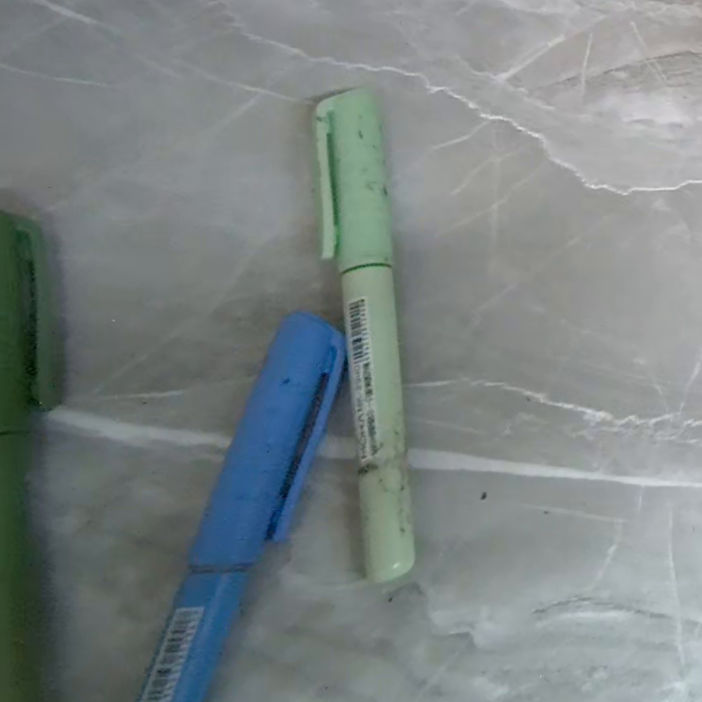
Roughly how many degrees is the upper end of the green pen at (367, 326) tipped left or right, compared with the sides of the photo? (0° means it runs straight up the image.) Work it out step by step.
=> Ends: upper (341, 89); lower (396, 578)
Result: left by 6°
